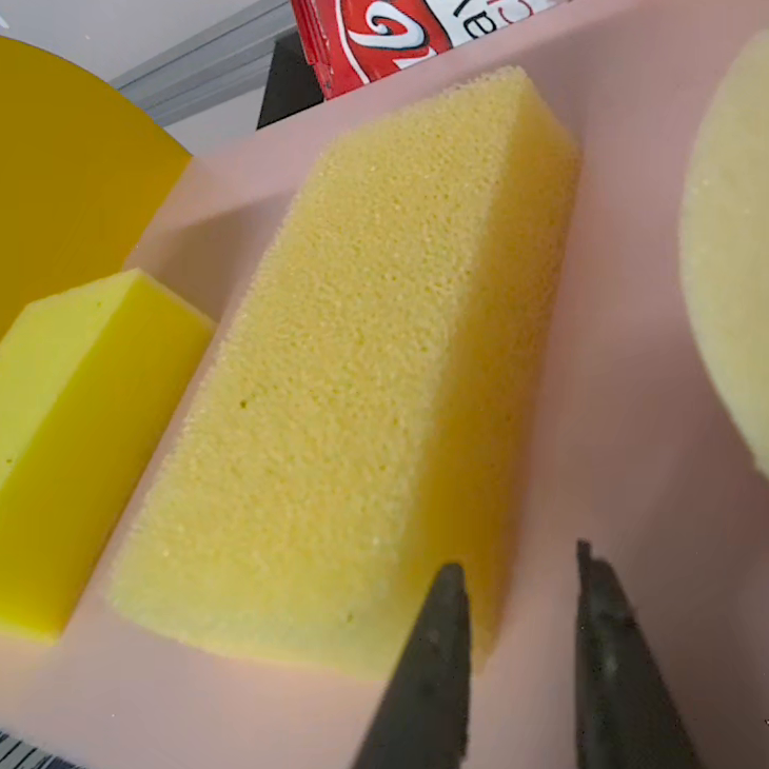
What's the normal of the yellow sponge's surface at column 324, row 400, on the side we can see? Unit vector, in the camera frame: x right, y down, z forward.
(-0.63, -0.47, -0.62)
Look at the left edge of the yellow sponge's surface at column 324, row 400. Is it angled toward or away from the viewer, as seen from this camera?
away
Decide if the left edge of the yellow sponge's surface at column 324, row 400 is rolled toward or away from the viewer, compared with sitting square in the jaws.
away
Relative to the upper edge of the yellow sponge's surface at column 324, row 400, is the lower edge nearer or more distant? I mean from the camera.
nearer
